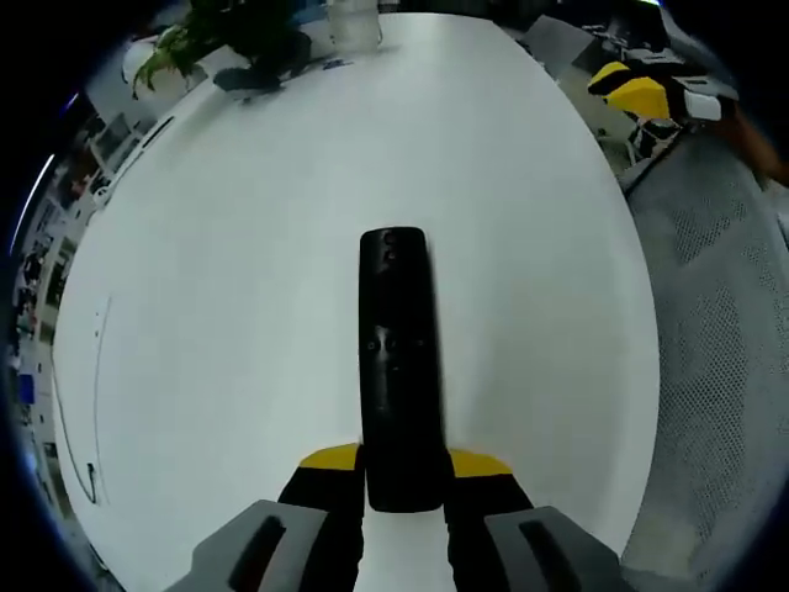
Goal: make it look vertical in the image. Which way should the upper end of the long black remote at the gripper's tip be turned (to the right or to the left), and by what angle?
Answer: turn it to the right by 3 degrees
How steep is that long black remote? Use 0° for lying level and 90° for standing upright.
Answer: 0 degrees
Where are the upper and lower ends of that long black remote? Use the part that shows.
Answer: (390, 227) and (405, 512)
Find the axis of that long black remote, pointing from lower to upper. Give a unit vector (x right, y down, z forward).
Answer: [-0.04, -0.93, 0.35]
